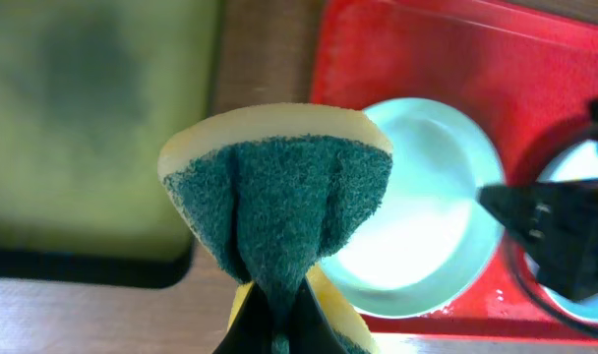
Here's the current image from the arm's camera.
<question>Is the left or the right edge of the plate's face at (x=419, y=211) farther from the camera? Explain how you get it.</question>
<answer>Normal (right, down, forward): x=0.20, y=0.11, z=-0.97
Result: right</answer>
